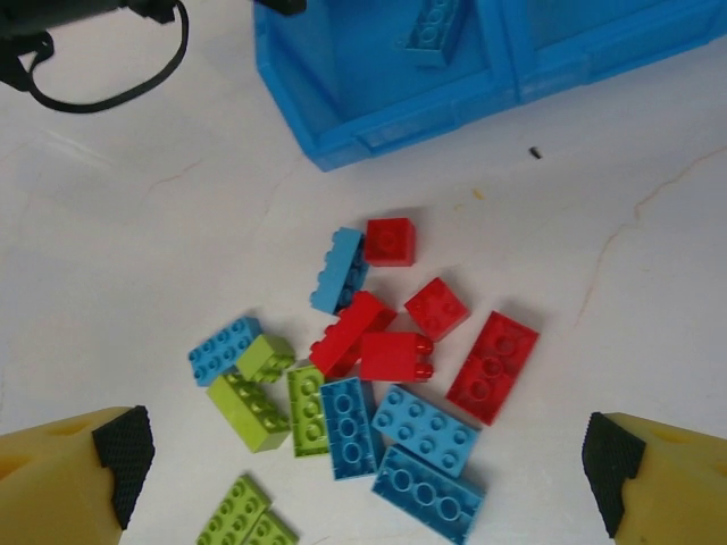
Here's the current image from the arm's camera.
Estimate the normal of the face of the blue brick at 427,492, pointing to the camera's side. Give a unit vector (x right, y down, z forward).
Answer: [-0.39, -0.31, -0.87]
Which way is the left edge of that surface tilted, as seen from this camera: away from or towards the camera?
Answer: Away
